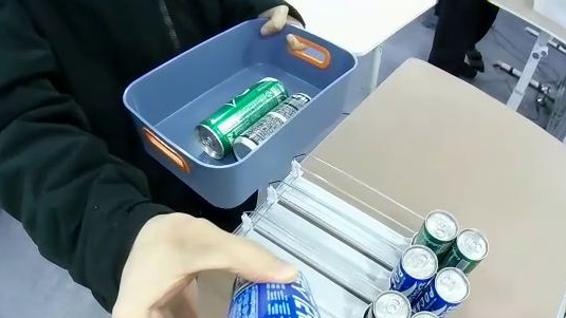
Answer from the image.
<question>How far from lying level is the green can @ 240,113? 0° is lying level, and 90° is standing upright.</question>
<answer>0°</answer>
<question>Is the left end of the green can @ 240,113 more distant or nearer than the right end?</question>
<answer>nearer</answer>
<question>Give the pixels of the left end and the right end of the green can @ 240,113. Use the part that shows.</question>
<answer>202,148 and 279,80</answer>
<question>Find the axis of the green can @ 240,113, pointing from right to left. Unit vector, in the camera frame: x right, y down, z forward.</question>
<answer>[-0.60, 0.62, -0.51]</answer>
